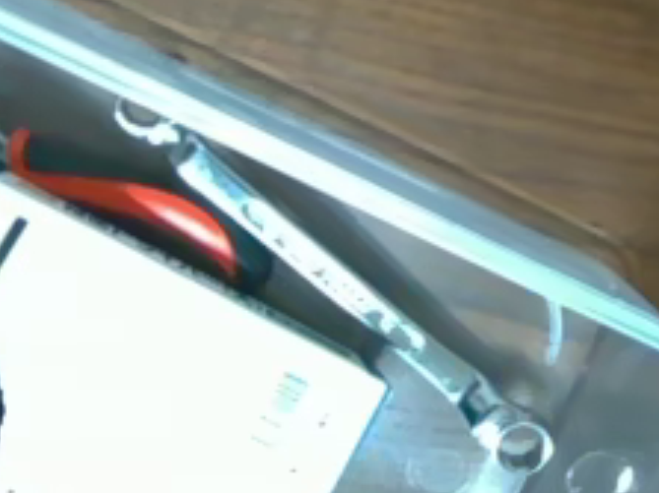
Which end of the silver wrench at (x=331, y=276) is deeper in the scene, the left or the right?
Right
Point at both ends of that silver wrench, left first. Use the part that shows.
(x=122, y=99) and (x=549, y=459)
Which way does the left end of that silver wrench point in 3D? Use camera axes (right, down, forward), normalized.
(-0.74, -0.63, -0.24)
